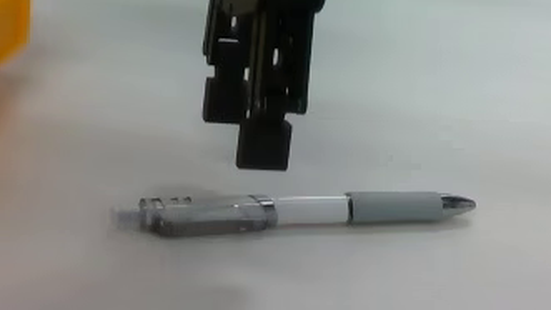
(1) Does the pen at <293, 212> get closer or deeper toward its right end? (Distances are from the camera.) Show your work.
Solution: Ends: right <475, 205>; left <117, 219>
Axis, left to right (right, down, forward): x=0.97, y=-0.04, z=0.23
Result: deeper
